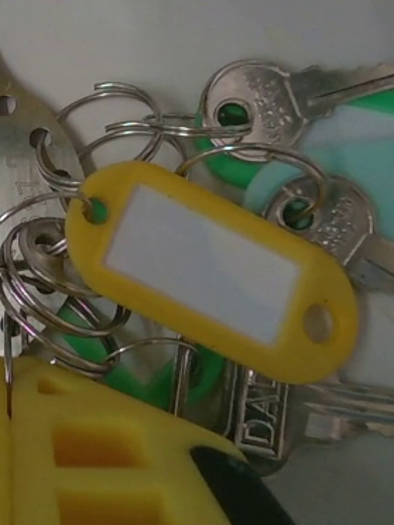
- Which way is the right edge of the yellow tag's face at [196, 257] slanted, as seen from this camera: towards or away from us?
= away
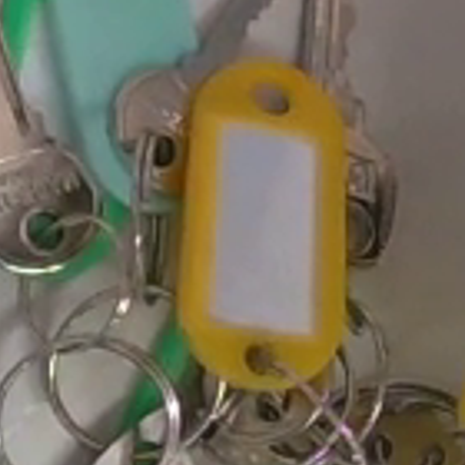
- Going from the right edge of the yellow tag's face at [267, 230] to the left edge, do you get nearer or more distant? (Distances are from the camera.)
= nearer
